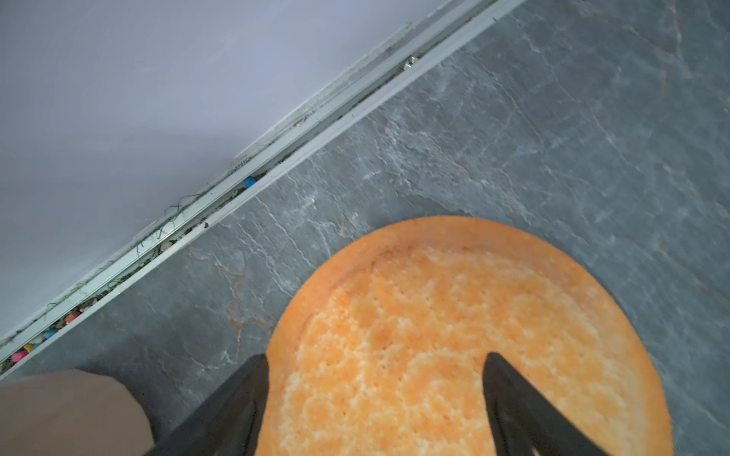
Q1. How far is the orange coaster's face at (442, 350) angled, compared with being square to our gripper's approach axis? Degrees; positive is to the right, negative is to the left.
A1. -5

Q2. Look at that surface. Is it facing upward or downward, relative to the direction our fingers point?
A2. upward

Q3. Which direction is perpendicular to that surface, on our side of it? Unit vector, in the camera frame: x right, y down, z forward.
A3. (-0.08, -0.09, -0.99)

